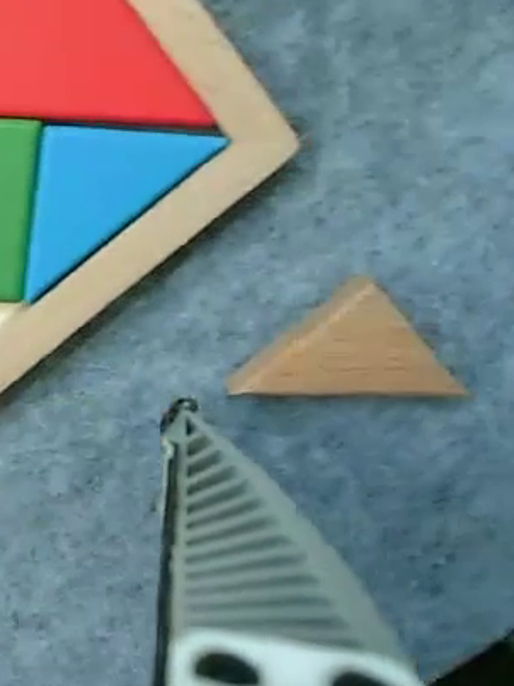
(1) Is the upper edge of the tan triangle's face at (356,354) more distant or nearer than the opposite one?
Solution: nearer
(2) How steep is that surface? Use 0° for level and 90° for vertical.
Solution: 3°
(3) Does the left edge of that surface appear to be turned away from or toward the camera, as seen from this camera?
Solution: toward
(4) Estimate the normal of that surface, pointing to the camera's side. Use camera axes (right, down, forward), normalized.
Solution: (0.24, 0.34, -0.91)
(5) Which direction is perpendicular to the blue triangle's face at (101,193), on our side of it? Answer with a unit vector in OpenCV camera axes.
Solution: (0.28, 0.30, -0.91)
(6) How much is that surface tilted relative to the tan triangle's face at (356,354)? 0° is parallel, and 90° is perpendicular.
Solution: 3°
